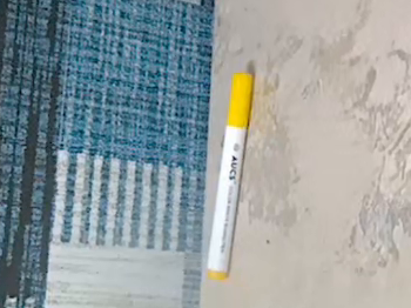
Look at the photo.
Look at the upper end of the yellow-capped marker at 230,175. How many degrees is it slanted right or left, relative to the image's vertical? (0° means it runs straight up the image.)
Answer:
right by 8 degrees
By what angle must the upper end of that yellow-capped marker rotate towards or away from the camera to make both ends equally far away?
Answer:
turn it away from the camera by 6 degrees
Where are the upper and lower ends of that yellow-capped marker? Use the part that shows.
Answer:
245,71 and 215,279
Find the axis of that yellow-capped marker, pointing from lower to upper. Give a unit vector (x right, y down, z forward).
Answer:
(0.15, -0.99, -0.08)
